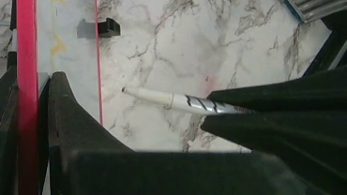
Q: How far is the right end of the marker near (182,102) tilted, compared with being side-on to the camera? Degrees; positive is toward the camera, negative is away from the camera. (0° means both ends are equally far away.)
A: -4
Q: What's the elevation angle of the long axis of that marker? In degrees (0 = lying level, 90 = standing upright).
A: 34 degrees
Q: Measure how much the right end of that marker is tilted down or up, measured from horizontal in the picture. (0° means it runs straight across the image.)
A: down by 10 degrees
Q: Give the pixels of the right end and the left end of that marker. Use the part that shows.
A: (250,114) and (122,91)
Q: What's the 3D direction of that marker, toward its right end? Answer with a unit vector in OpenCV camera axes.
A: [0.99, 0.16, 0.04]
